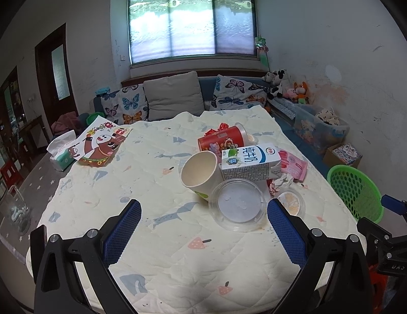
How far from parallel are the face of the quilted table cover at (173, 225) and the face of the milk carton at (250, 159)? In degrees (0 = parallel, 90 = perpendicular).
12°

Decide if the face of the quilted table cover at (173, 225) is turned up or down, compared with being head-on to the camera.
up

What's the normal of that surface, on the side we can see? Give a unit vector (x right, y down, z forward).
x=-0.05, y=-0.81, z=-0.58

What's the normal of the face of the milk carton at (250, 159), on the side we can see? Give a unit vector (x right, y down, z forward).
x=-0.26, y=-0.81, z=-0.52

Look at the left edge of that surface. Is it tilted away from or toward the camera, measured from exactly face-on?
away from the camera

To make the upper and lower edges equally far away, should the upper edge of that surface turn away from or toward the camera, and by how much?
turn it 54° toward the camera

